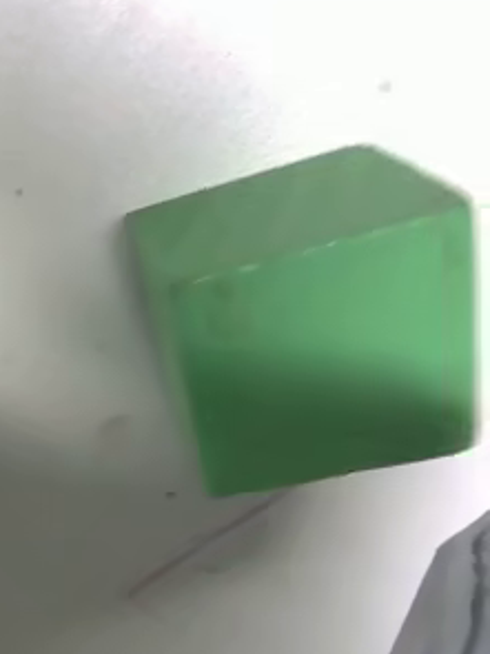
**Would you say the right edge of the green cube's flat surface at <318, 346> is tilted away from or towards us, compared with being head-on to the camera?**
away

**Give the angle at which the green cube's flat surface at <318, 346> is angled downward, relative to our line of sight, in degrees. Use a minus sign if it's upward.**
24

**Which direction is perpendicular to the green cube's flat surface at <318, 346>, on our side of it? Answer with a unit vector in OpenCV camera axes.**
x=0.23, y=0.37, z=-0.90

